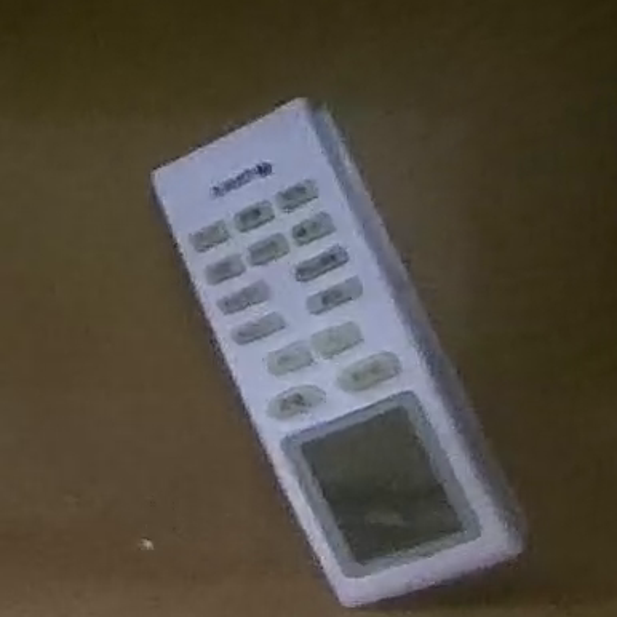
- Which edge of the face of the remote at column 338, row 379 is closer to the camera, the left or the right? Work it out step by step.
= Normal (right, down, forward): (-0.35, 0.12, -0.93)
Result: Right.
